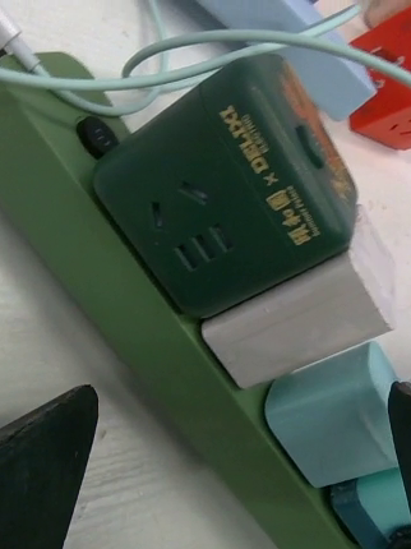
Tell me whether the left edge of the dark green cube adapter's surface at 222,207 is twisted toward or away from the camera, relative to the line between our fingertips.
away from the camera

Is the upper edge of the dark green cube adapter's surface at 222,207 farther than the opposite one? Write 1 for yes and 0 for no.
0

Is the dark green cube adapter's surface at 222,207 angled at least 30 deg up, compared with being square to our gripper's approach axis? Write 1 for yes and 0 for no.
0

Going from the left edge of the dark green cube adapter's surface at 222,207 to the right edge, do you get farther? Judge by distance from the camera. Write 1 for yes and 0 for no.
0

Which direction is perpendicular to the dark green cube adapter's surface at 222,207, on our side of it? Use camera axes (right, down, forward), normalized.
x=-0.31, y=0.39, z=-0.87

